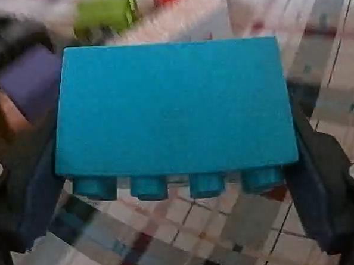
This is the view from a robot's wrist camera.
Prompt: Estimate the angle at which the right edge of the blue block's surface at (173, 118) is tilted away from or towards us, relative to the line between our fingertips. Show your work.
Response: Normal (right, down, forward): [-0.04, -0.28, -0.96]
Line between the fingertips: [1.00, 0.00, 0.01]
Result: towards by 3°

